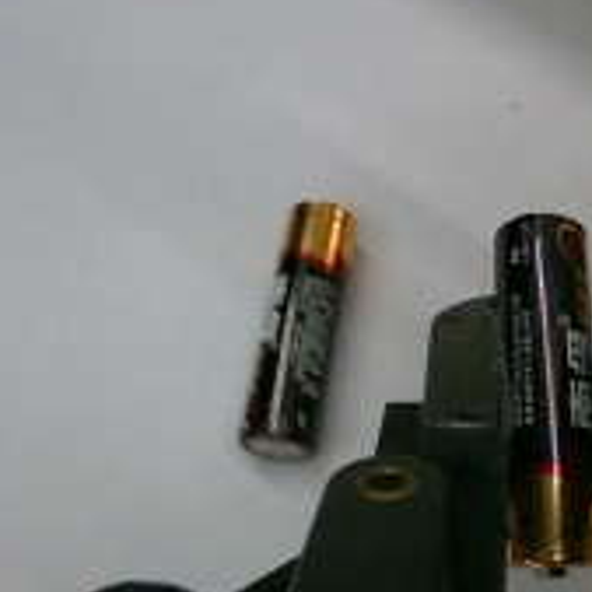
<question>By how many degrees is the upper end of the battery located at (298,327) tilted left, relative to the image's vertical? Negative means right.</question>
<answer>-12</answer>
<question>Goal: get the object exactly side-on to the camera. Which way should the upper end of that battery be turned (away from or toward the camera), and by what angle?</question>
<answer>Turn it toward the camera by 22°.</answer>
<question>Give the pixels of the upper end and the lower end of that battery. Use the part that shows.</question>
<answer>(326,201) and (271,456)</answer>
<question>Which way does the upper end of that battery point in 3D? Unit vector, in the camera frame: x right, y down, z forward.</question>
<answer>x=0.20, y=-0.90, z=0.40</answer>
